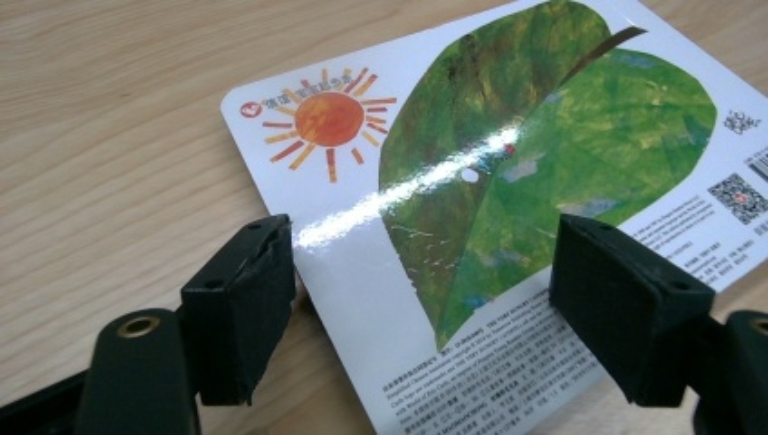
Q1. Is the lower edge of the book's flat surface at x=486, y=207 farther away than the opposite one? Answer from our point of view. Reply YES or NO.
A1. NO

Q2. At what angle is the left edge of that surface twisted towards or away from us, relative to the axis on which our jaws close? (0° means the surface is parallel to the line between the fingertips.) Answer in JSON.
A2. {"direction": "towards", "degrees": 5}

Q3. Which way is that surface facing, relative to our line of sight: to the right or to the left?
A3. Right.

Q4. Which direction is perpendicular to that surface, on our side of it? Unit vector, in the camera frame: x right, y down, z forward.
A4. x=0.09, y=-0.45, z=-0.89

